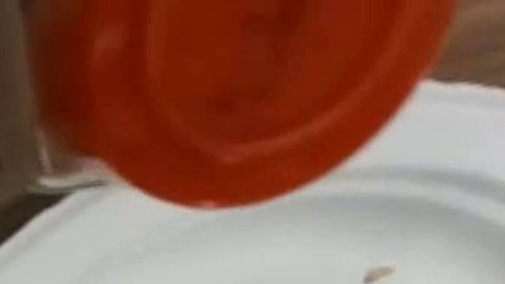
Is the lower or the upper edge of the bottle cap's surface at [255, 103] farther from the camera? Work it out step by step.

Normal (right, down, forward): (0.49, 0.18, -0.85)
Result: Lower.

